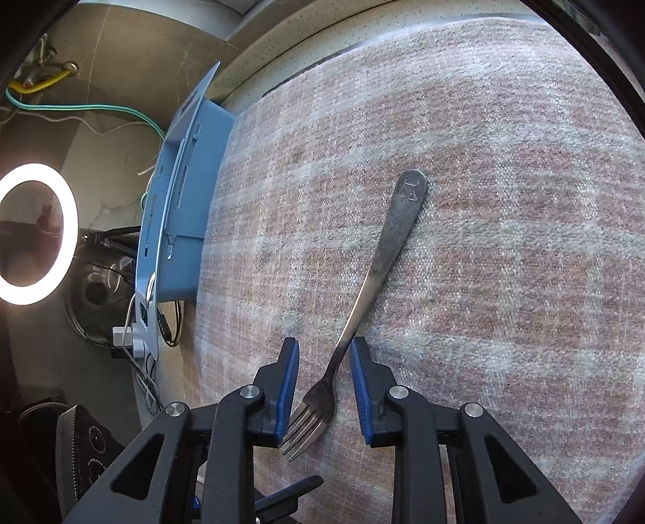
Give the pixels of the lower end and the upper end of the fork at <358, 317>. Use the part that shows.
<287, 460> and <416, 169>
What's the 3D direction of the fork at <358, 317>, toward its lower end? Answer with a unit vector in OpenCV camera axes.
x=-0.35, y=0.93, z=0.13
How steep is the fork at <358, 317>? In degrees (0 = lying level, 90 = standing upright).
1 degree
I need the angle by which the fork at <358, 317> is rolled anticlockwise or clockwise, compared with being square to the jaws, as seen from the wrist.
clockwise by 20 degrees
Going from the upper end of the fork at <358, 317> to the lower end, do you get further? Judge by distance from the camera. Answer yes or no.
yes
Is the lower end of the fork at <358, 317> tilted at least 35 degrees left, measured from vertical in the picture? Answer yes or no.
no
